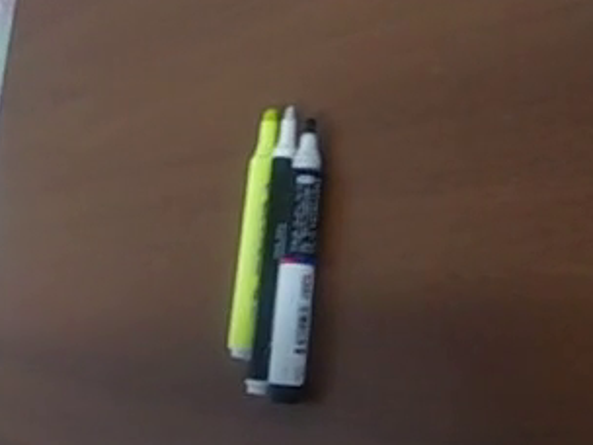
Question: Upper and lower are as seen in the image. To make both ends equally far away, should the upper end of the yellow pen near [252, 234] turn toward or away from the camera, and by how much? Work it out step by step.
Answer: Ends: upper [267, 109]; lower [236, 359]
Axis, lower to upper (right, down, forward): [0.11, -0.99, 0.12]
Result: turn it 6° toward the camera

